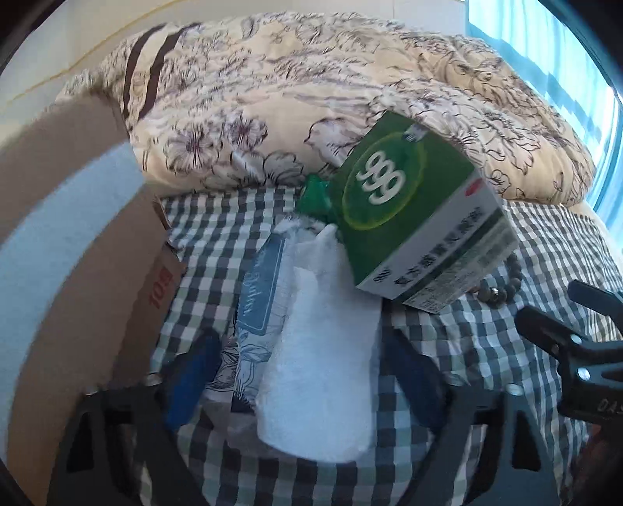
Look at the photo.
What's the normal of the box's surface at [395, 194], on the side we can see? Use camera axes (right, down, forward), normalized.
x=-0.82, y=-0.32, z=-0.48
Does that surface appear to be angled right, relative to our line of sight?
no
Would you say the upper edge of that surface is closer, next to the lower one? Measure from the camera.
no
